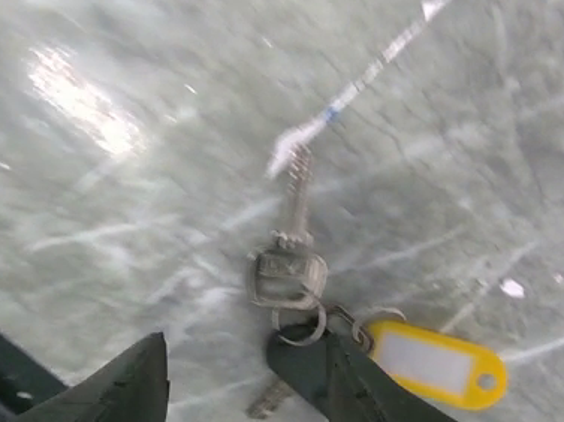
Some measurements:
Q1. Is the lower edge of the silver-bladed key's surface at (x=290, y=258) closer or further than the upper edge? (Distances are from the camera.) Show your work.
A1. Normal (right, down, forward): [0.02, 0.22, -0.98]
Result: Further.

